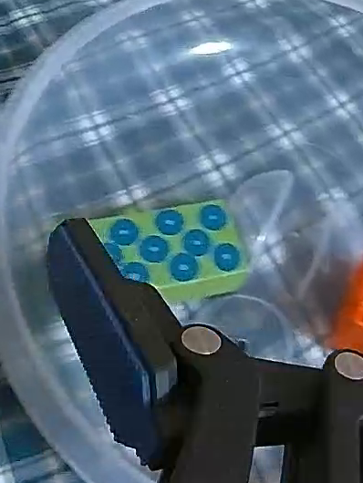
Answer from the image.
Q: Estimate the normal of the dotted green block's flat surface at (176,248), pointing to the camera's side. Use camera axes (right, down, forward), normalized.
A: x=0.22, y=-0.50, z=-0.84
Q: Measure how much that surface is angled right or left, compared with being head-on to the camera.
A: Right by 14 deg
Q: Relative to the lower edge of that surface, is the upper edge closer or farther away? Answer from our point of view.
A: Farther away
